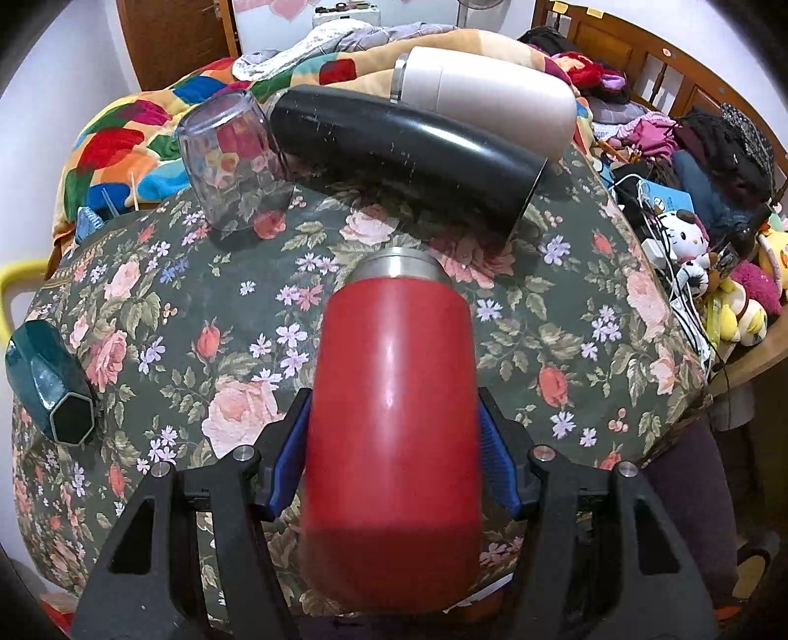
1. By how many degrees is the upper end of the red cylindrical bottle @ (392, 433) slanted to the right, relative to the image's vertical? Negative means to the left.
1
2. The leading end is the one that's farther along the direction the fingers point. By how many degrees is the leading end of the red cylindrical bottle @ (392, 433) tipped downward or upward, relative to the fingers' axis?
up by 40°
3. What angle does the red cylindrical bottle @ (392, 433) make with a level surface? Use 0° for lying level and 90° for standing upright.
9°
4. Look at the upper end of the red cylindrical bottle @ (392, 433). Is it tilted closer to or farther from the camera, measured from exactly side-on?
farther
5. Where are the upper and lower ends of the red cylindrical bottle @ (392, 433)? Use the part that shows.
(395, 248) and (390, 612)
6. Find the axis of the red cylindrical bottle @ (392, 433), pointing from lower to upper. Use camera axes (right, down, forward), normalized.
(0.01, -0.83, 0.56)
